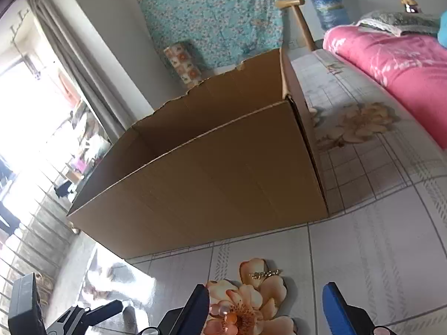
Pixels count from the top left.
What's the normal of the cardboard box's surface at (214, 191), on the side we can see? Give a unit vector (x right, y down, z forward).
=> [-0.15, 0.65, -0.74]
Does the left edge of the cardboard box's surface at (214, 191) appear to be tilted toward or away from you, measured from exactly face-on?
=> away
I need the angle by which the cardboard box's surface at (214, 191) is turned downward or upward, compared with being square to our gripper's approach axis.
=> 42° down
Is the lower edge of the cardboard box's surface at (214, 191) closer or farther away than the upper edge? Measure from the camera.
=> farther away
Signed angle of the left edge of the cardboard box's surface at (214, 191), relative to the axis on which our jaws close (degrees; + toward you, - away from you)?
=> -1
